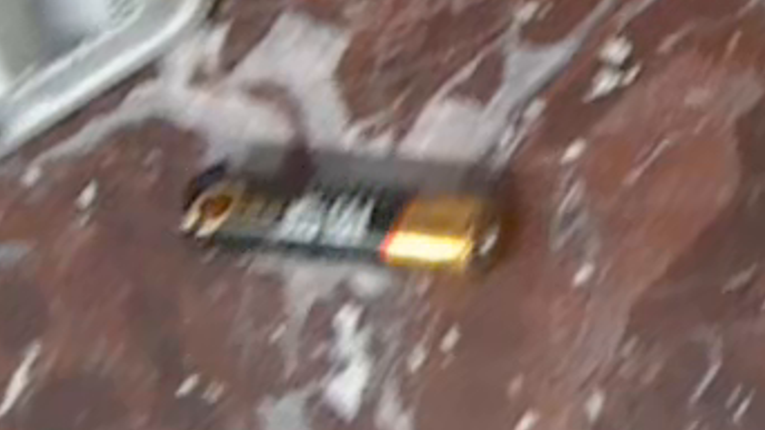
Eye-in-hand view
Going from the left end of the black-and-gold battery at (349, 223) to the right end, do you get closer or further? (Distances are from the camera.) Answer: closer
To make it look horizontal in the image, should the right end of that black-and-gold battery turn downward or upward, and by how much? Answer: turn it up by 3°
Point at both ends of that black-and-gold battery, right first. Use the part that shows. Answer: (504, 232) and (184, 213)
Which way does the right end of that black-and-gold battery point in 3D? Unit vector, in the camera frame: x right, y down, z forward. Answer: (0.89, 0.09, -0.44)
